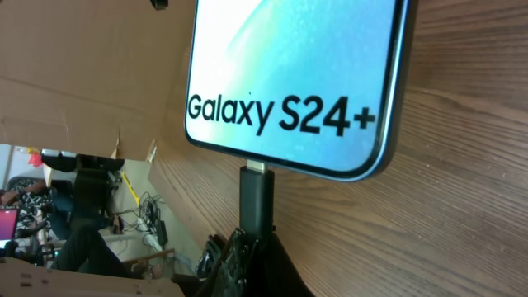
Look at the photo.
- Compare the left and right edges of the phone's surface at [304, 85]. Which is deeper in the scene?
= the left edge
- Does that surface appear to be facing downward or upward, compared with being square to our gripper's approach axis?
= upward
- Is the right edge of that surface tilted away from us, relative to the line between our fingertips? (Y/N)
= N
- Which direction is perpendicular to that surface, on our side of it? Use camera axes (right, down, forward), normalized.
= (-0.60, -0.04, -0.80)
